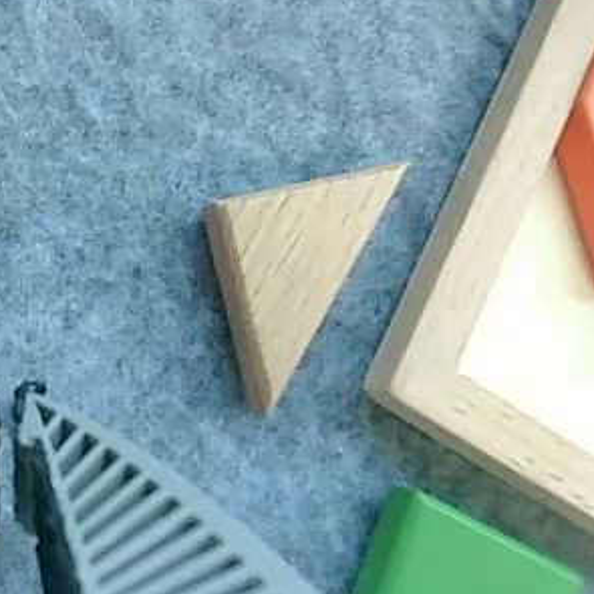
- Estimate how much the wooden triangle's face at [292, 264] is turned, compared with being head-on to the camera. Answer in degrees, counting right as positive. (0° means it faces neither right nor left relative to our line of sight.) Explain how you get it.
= Normal (right, down, forward): x=0.45, y=-0.07, z=-0.89
Result: 27
